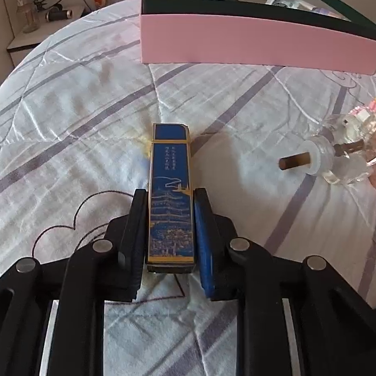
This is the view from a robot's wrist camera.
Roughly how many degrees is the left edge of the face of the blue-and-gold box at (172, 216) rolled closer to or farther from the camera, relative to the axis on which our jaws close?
0°
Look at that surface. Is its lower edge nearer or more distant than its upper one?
nearer
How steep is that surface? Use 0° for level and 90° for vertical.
4°
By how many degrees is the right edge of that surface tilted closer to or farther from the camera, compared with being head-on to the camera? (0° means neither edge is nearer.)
1° farther
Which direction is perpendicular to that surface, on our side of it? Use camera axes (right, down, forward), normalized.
x=0.06, y=-0.59, z=-0.80
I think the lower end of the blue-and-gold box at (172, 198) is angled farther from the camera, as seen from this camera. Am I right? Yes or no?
no
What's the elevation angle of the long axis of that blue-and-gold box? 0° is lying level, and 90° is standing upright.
4°
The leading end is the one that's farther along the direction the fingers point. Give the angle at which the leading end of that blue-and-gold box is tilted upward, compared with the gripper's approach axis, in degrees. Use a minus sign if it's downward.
25
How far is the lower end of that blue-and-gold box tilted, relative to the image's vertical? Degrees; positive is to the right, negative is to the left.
1
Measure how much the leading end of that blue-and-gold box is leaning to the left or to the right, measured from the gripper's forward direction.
0°
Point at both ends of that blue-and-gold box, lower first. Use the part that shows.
(173, 272) and (170, 123)
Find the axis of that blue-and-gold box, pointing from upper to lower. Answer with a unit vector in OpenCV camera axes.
x=0.06, y=0.80, z=-0.59
